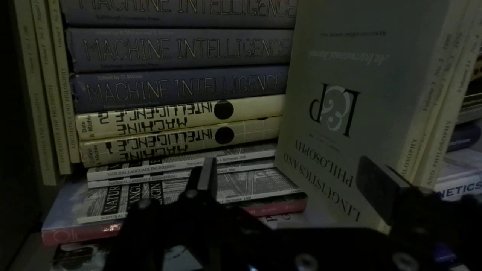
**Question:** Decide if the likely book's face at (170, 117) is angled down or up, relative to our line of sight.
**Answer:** down

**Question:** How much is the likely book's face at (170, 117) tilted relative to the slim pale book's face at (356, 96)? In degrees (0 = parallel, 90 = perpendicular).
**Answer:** 89°

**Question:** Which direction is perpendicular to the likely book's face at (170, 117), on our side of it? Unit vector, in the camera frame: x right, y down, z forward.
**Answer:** (0.32, 0.26, -0.91)

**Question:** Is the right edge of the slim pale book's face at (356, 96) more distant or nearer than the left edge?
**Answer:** nearer

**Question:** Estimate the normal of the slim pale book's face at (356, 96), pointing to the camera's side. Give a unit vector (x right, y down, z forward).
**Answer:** (-0.94, 0.04, -0.34)

